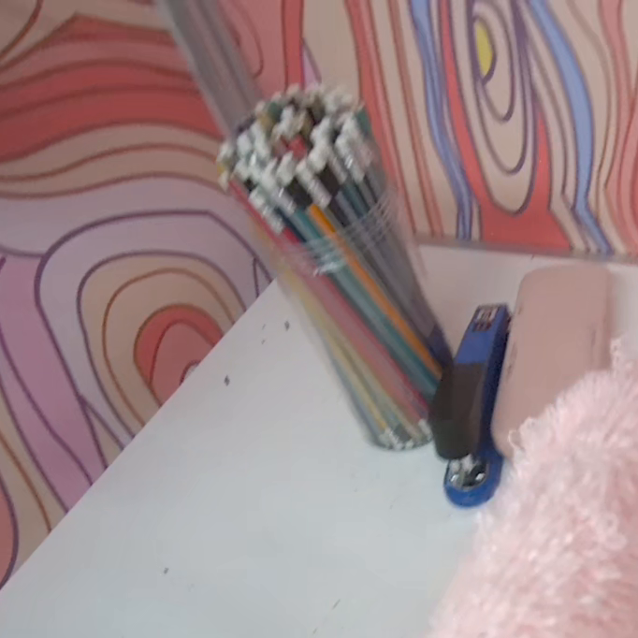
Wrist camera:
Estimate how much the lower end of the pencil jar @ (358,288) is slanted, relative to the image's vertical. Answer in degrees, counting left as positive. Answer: -20
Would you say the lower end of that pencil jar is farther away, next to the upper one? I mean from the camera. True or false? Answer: True.
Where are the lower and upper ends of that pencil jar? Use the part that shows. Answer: (416,447) and (287,92)
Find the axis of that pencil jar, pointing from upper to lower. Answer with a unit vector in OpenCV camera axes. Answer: (0.34, 0.79, 0.51)
